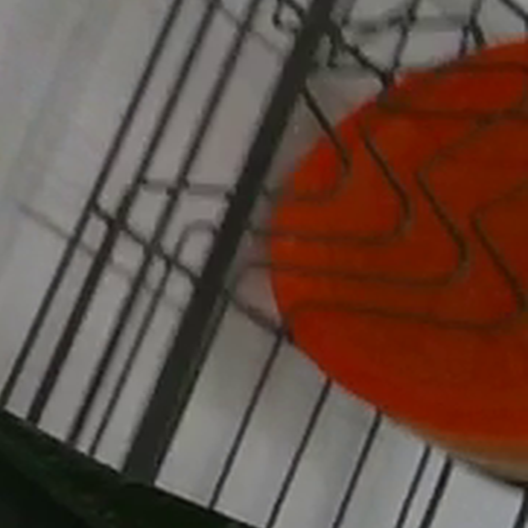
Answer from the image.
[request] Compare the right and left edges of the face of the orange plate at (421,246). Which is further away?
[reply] left
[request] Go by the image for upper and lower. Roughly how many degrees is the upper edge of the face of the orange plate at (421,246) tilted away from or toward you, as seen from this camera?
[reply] 27° away
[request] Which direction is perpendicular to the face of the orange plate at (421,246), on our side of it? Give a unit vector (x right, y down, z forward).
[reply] [-0.32, -0.43, -0.85]
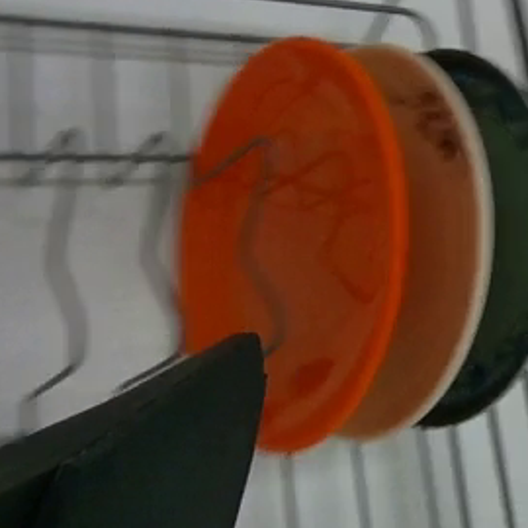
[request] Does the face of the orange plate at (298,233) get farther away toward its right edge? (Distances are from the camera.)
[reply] no
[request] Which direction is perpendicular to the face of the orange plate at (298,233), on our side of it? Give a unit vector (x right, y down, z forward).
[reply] [-0.87, -0.06, -0.50]
